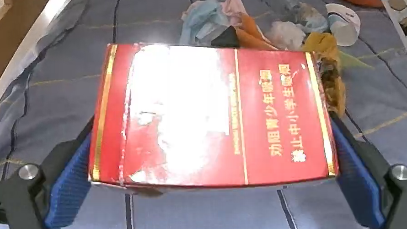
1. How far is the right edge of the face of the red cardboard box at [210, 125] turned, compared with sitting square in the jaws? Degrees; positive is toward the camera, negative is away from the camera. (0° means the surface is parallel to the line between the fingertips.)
-4
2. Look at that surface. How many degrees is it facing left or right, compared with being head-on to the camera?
right by 4°
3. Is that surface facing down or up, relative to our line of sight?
up
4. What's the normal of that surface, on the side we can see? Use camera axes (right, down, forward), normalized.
x=0.05, y=-0.35, z=-0.93
